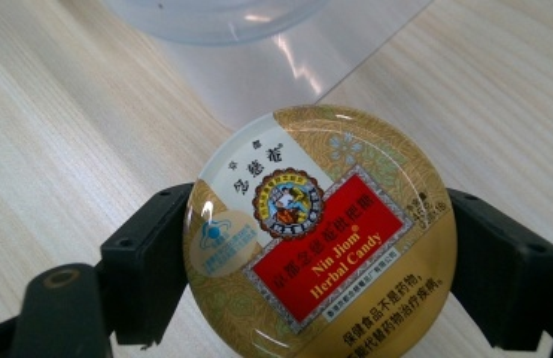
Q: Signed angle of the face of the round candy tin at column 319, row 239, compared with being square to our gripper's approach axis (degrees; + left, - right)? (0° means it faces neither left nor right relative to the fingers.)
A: 2
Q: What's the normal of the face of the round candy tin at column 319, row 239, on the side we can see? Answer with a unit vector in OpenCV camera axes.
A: [-0.04, -0.11, -0.99]
